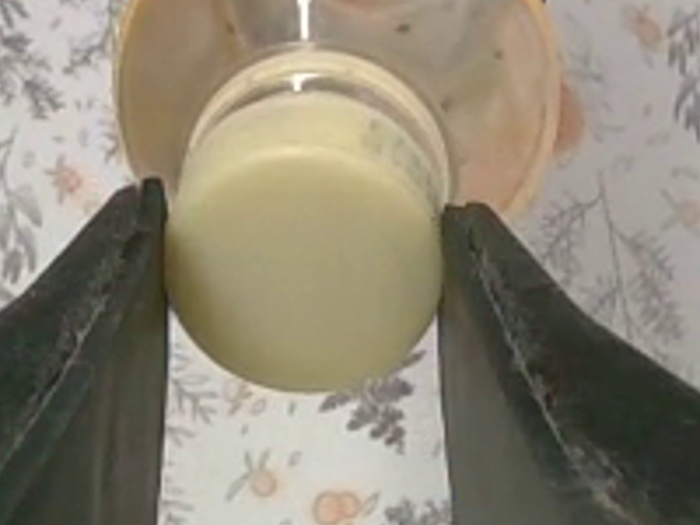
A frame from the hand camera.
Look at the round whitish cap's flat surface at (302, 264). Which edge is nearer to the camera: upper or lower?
the upper edge

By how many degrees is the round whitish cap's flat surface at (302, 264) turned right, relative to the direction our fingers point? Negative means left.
1

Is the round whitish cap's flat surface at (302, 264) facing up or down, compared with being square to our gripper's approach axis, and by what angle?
33° up

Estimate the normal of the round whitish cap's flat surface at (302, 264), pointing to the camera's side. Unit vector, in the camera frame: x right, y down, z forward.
x=0.02, y=0.43, z=-0.90

